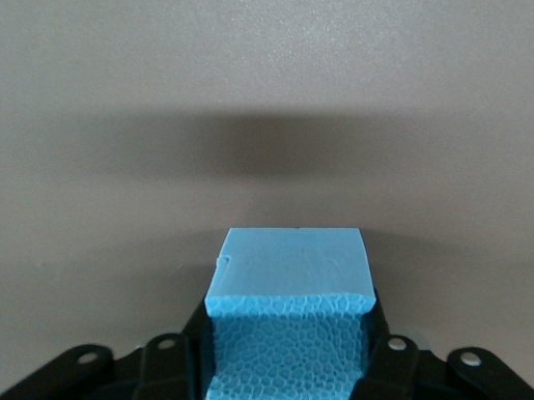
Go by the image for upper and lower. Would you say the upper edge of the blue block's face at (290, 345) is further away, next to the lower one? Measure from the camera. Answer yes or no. No
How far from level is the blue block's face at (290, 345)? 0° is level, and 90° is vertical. 7°
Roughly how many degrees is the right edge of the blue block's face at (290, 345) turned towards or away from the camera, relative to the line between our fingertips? Away by 3°
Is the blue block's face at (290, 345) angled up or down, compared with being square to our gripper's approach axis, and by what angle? 0°
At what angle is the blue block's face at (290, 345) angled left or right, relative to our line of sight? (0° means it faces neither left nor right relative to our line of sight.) Left by 1°
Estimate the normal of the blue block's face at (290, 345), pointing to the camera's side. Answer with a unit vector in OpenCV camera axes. [-0.07, 0.20, -0.98]
